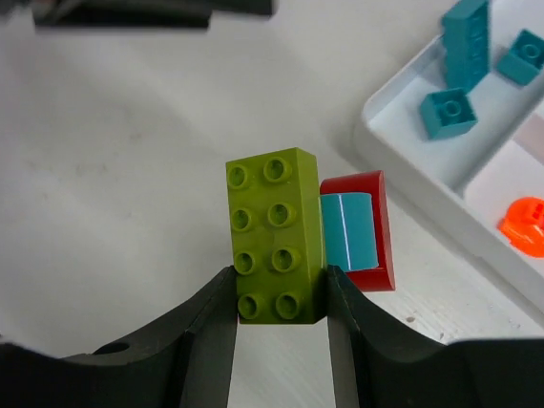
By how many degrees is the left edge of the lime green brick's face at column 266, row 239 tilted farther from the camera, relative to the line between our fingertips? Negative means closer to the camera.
15
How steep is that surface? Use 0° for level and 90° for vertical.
23 deg
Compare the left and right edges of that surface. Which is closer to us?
Right
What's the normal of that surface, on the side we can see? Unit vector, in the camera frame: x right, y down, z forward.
(-0.33, -0.08, -0.94)
